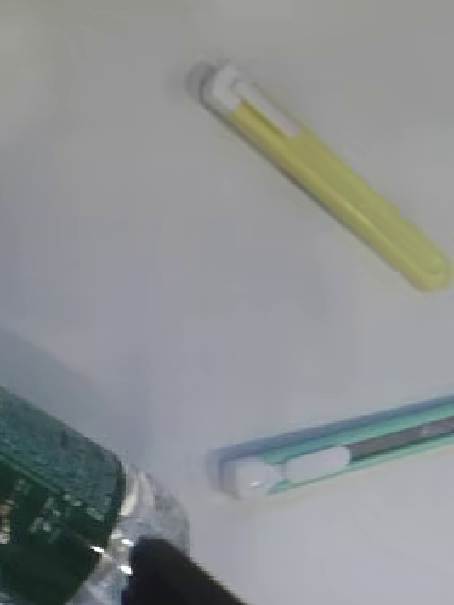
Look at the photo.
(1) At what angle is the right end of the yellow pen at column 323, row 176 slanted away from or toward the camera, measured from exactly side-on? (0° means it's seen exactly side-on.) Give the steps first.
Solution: Ends: right column 447, row 283; left column 206, row 75
Axis, left to right (right, down, forward): x=0.68, y=0.58, z=0.44
Result: 26 degrees away
